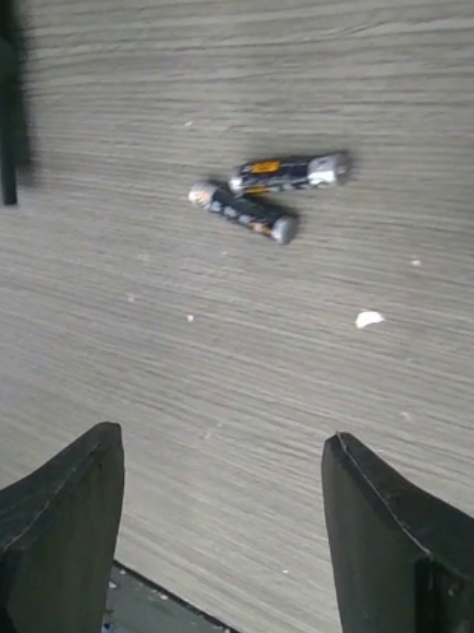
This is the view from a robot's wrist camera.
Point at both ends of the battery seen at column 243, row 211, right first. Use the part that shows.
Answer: column 295, row 233 and column 191, row 188
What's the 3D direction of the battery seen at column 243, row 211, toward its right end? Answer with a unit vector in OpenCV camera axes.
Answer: (0.81, 0.41, -0.43)
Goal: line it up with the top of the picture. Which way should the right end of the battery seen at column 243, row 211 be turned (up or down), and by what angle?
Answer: Turn it up by 23°
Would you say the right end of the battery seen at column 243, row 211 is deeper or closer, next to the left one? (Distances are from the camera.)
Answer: Closer
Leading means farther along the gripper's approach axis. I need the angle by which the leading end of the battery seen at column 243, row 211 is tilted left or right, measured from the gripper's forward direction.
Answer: Left by 54°
